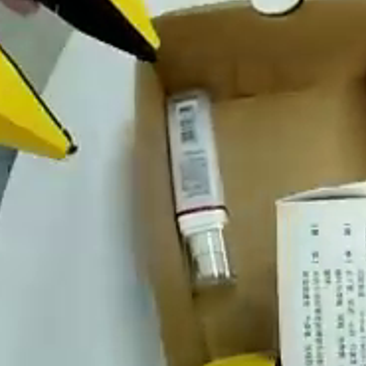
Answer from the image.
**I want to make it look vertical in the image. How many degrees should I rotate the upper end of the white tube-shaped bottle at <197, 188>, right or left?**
turn it right by 9°

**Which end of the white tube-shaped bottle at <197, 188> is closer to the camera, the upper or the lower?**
lower

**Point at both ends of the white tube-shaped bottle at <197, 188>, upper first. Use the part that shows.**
<185, 92> and <214, 284>

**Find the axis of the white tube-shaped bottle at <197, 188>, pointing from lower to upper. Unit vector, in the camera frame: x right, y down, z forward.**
(-0.13, -0.93, 0.34)

